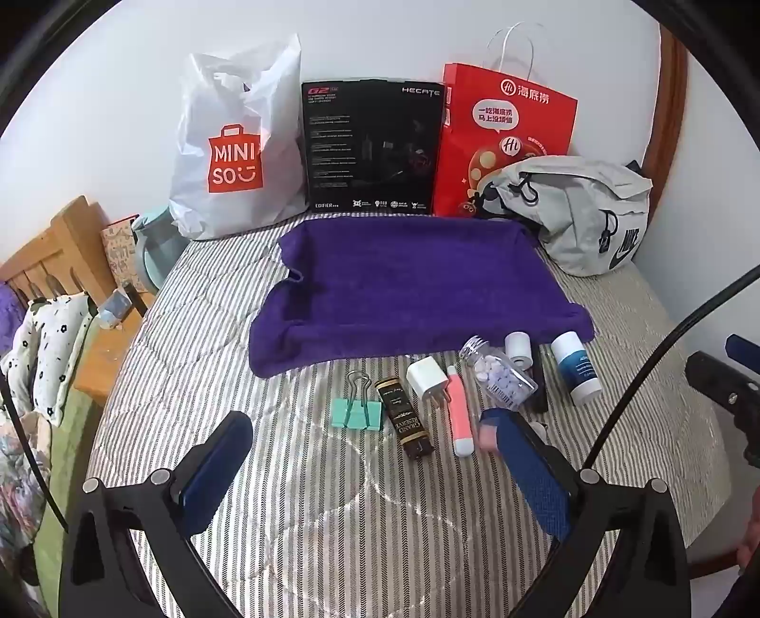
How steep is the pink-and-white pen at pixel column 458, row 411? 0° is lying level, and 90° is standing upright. 1 degree
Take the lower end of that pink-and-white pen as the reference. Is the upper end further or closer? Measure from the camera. further
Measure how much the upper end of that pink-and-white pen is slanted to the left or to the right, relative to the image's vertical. left by 8 degrees
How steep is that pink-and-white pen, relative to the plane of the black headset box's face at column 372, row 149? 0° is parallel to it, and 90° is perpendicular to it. 89 degrees
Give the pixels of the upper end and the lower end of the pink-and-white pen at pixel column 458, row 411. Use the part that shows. column 451, row 365 and column 465, row 457
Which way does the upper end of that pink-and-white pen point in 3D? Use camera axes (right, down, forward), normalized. (-0.01, -0.72, 0.70)
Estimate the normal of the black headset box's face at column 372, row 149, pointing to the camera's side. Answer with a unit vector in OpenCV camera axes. (0.02, 0.72, -0.69)
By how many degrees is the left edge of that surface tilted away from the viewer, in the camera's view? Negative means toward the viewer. 0
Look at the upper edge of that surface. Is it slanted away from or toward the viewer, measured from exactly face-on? toward
